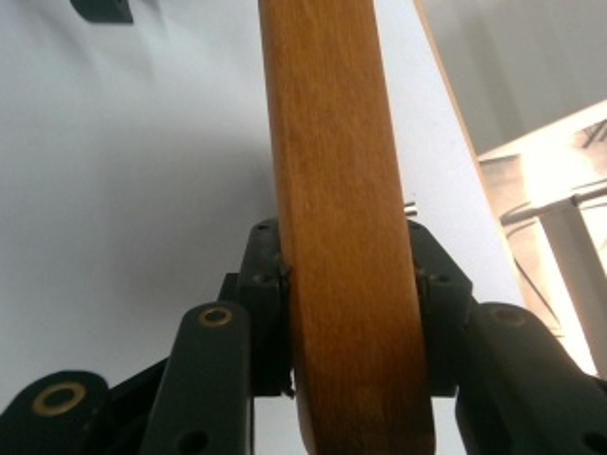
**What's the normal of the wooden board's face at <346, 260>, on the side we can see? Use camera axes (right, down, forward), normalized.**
[0.07, -0.16, -0.98]

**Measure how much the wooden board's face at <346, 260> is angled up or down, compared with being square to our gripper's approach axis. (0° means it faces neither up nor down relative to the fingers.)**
Up by 27°

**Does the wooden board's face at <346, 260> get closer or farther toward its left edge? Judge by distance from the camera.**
Closer

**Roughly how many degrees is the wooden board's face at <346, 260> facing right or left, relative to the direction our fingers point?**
Right by 4°

